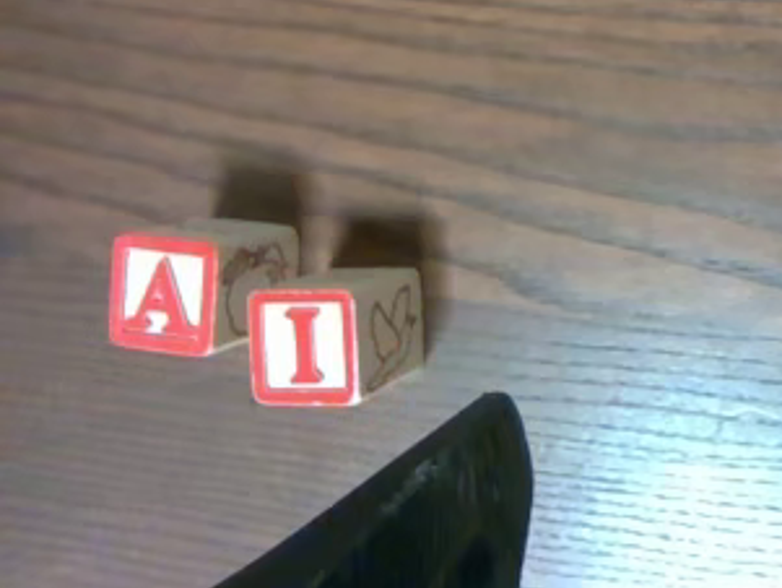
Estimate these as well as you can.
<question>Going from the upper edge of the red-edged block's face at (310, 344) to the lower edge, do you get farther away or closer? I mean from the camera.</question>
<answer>Farther away</answer>
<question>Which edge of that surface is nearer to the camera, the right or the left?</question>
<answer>Right</answer>
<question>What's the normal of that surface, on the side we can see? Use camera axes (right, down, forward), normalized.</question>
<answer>x=-0.54, y=0.20, z=-0.82</answer>
